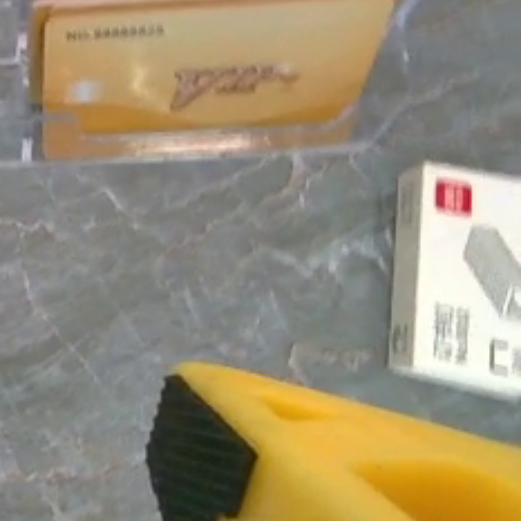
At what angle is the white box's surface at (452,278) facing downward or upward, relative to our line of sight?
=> 9° up
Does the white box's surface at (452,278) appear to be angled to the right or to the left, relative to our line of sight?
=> Right
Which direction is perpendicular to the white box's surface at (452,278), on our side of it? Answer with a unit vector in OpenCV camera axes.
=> x=0.21, y=-0.16, z=-0.96
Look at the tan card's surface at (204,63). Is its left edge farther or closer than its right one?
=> Closer
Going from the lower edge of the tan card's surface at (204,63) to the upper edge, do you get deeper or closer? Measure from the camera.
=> Closer
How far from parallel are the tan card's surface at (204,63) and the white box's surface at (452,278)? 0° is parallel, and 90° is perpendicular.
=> 66°
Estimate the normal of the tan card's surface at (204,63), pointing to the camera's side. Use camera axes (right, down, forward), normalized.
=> x=0.20, y=0.83, z=-0.51
